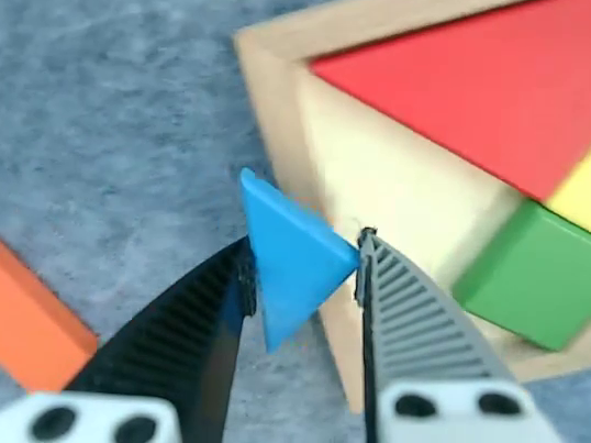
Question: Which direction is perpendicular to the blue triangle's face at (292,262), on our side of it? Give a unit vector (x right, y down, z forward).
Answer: x=-0.23, y=0.56, z=-0.80

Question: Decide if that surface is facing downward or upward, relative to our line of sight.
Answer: down

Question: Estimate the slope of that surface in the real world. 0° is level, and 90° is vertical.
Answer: 14 degrees

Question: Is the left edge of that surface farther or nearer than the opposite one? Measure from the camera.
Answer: farther

